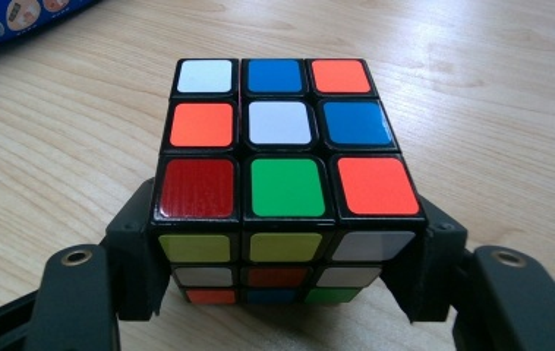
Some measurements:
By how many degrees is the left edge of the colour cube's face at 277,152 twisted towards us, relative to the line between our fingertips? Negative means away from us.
0
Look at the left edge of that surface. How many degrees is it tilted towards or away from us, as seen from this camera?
7° towards
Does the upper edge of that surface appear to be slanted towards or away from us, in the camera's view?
away
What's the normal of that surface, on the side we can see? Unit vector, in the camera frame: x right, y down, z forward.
x=0.10, y=-0.55, z=-0.83
